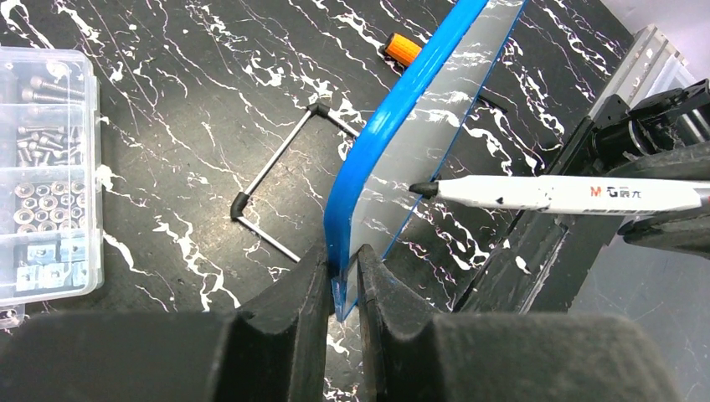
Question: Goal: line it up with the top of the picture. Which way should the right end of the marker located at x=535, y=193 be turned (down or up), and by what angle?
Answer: turn it 2 deg up

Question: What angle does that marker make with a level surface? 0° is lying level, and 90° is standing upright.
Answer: 15 deg

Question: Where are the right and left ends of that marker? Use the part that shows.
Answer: x=709, y=200 and x=409, y=188

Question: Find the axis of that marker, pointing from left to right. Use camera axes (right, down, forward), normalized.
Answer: (1.00, 0.04, 0.05)

